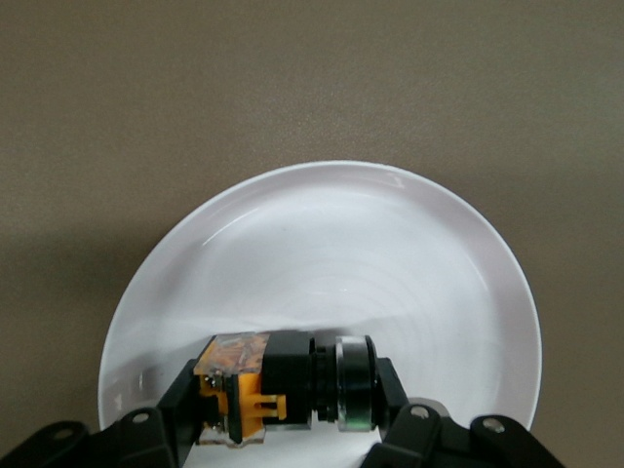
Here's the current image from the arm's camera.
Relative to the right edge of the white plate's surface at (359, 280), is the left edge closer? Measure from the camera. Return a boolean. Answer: true
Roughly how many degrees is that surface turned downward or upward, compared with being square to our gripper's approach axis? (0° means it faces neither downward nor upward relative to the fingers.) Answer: down by 1°
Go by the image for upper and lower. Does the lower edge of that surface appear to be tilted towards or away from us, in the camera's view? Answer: away
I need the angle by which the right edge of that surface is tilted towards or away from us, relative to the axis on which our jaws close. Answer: away by 8°
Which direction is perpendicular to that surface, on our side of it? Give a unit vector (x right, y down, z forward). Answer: x=0.15, y=0.13, z=-0.98
